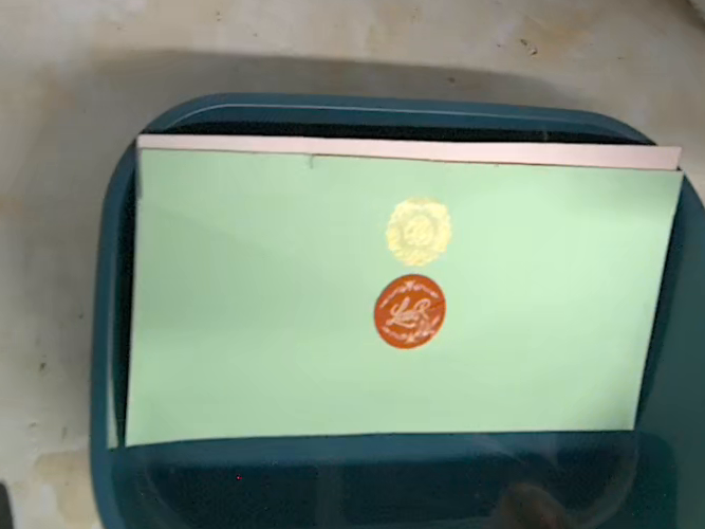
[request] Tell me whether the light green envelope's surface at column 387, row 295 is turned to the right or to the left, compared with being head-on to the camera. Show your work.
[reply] Normal (right, down, forward): (0.31, 0.36, -0.88)
Result: right
